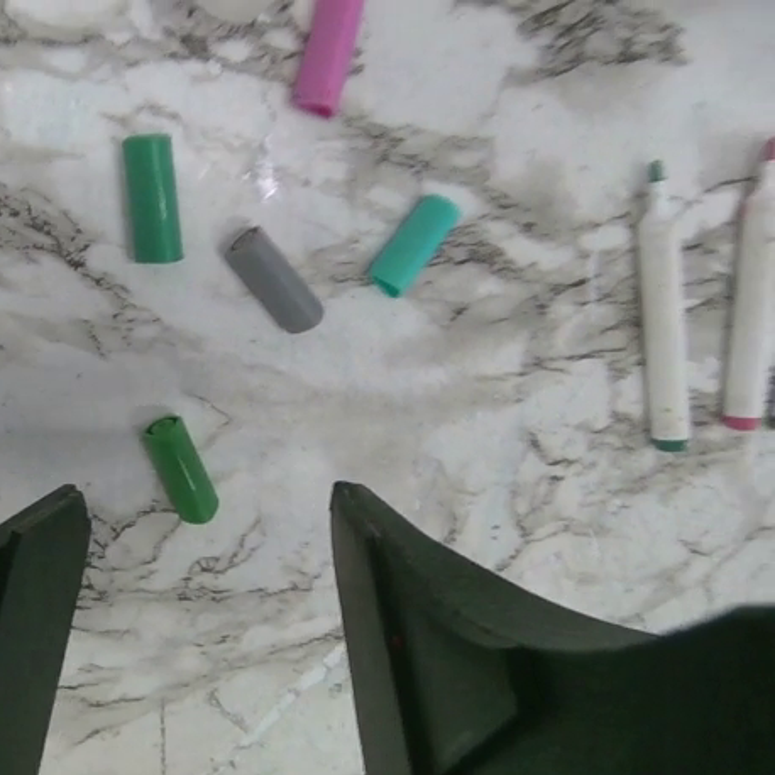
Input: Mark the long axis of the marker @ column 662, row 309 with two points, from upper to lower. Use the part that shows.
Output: column 654, row 161 and column 670, row 451
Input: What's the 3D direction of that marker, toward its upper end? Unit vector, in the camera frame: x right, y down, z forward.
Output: (-0.19, -0.93, -0.33)
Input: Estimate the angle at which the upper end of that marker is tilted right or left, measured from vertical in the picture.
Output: 3° left
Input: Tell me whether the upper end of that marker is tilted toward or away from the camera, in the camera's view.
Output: toward
